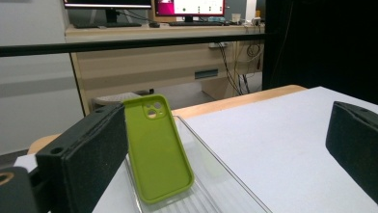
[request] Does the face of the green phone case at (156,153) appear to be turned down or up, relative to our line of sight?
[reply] up
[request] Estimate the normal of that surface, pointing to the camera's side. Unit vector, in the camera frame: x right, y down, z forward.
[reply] x=0.17, y=-0.47, z=-0.87
